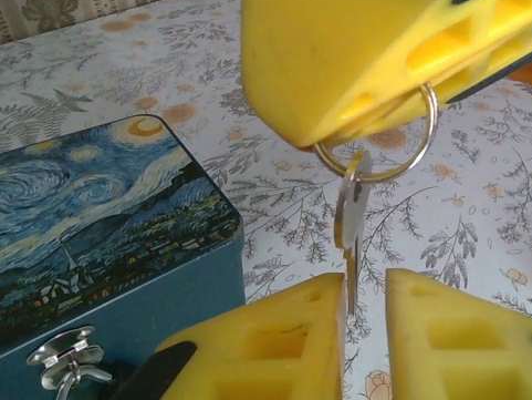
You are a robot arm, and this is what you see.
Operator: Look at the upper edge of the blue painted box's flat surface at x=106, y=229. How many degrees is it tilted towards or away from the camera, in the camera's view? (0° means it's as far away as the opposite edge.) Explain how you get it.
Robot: Normal (right, down, forward): x=-0.03, y=-0.71, z=-0.70
Result: away by 44 degrees
